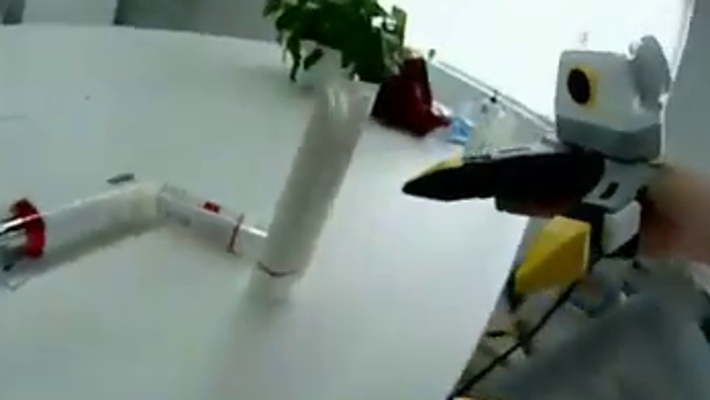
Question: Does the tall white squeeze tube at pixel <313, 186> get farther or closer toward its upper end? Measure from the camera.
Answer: Closer.

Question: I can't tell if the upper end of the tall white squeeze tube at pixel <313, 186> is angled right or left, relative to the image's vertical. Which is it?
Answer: Right.

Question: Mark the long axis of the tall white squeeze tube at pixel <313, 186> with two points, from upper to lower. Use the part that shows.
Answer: <352, 77> and <270, 293>

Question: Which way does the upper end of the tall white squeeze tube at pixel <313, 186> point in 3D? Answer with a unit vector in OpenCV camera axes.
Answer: x=0.38, y=-0.85, z=-0.37

